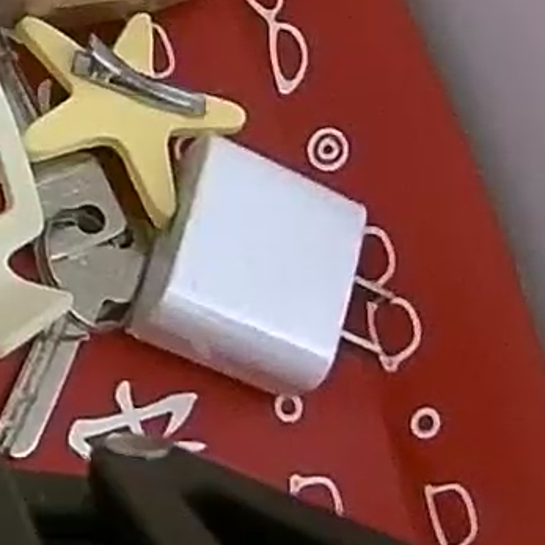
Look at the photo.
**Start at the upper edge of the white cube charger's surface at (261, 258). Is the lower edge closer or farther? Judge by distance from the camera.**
closer

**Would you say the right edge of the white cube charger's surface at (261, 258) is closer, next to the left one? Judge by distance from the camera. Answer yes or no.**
no

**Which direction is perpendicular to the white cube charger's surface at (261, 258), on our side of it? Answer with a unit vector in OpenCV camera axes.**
x=0.48, y=-0.27, z=-0.84

